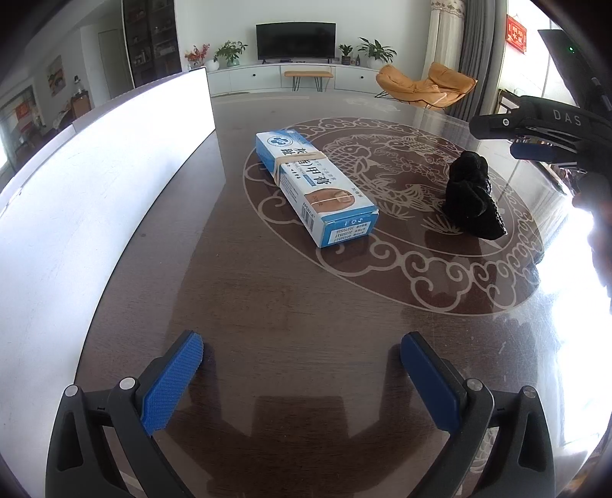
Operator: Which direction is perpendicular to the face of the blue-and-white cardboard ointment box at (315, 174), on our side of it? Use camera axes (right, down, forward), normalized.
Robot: x=0.05, y=-0.63, z=-0.77
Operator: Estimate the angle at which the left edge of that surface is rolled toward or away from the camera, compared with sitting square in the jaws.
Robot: 1° toward the camera.
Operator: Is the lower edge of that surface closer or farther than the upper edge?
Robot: Closer.
